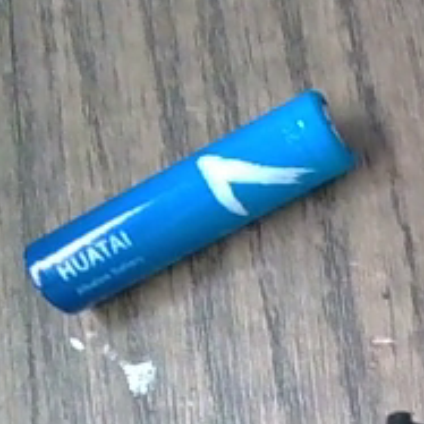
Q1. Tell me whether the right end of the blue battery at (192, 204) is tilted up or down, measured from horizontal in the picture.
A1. up

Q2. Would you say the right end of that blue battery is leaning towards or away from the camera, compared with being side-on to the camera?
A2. towards the camera

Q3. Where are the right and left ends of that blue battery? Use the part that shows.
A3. (339, 126) and (37, 288)

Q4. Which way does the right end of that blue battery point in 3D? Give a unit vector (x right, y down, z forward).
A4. (0.83, -0.48, -0.28)

